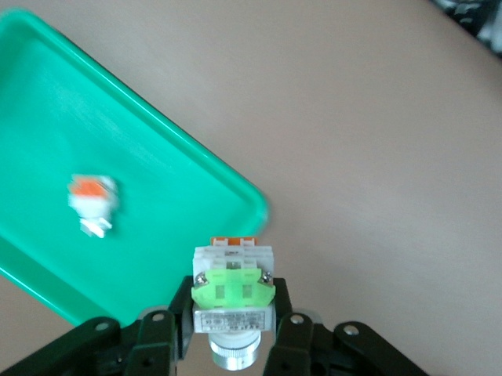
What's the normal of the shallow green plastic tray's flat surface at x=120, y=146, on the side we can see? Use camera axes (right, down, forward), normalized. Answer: [-0.01, 0.13, -0.99]
